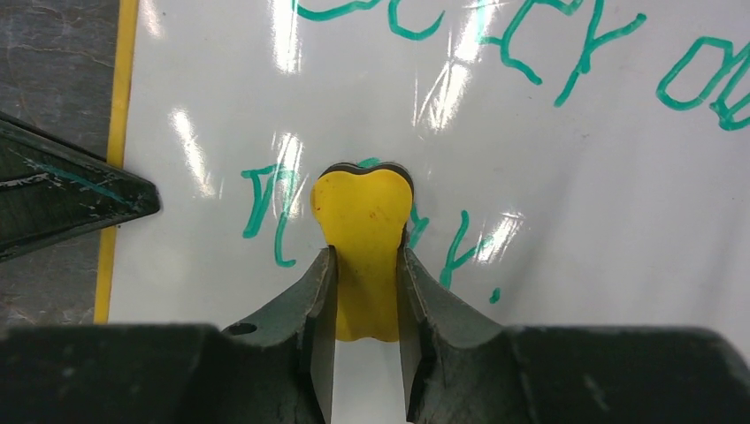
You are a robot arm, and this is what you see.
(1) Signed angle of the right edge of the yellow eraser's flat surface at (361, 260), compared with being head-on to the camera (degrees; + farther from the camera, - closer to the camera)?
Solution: -4
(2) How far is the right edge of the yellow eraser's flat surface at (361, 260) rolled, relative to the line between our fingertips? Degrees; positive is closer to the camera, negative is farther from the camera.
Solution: 2
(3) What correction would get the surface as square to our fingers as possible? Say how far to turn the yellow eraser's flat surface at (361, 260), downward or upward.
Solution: turn it down by 34 degrees
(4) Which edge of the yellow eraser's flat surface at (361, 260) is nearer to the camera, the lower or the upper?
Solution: upper
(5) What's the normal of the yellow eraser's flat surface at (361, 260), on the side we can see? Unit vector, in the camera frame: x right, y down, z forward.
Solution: (-0.03, 0.29, -0.96)
